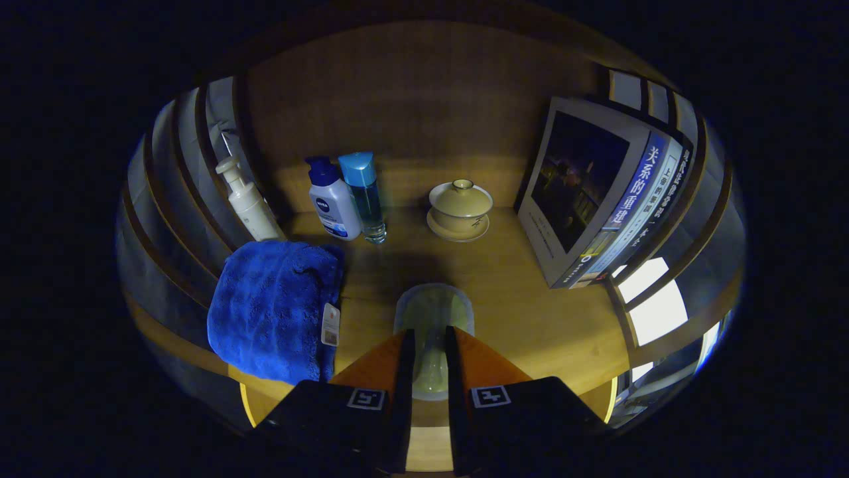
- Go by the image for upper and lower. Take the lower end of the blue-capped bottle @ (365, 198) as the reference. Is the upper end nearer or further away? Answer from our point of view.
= Nearer
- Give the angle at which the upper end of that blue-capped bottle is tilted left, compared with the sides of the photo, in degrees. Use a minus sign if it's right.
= 15
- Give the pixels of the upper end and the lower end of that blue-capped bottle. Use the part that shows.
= (354, 153) and (378, 243)
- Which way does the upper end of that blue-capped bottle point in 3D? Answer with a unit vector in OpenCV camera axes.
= (-0.01, -0.64, -0.76)
